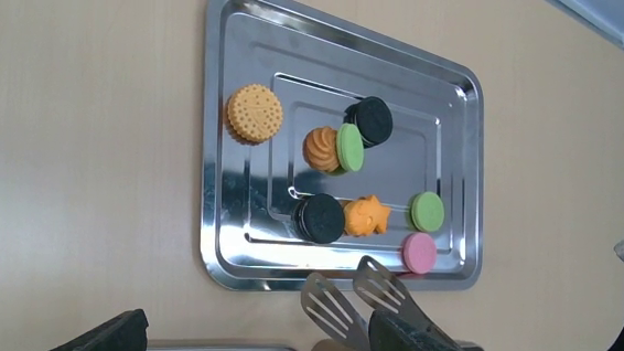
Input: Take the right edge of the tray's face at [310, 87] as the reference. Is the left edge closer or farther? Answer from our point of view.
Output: Closer.
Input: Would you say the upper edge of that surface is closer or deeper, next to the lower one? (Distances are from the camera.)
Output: Deeper.
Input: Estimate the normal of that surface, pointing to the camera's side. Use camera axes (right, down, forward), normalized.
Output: [0.56, -0.18, -0.81]
